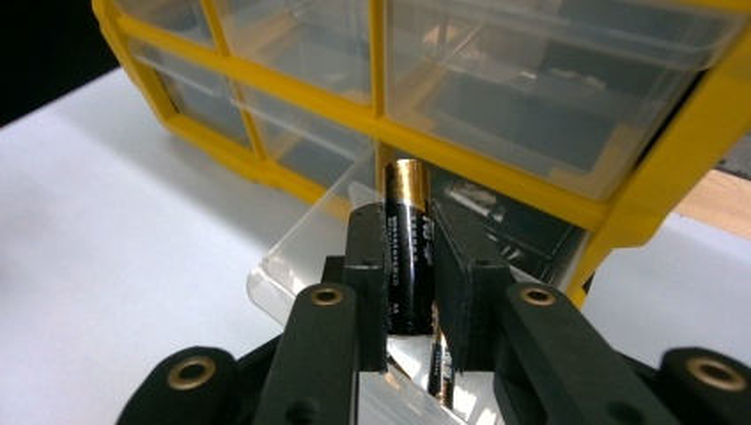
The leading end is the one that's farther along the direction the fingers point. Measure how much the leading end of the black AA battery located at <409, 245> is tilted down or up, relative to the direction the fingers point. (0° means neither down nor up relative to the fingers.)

46° up.

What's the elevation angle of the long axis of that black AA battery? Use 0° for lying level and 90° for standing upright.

12°.

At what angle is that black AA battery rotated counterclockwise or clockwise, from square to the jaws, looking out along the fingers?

0°.

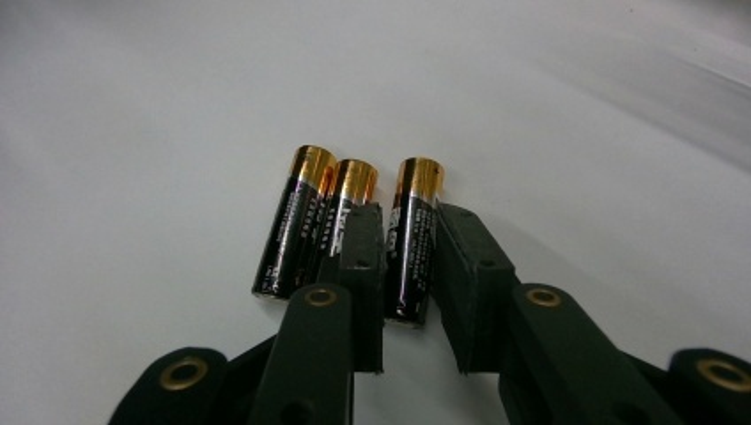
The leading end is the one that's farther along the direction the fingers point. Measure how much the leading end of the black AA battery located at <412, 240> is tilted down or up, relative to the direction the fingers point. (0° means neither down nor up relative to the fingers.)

53° up.

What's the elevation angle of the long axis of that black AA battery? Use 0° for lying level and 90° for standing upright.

5°.

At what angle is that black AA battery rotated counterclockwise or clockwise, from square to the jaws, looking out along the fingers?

9° clockwise.

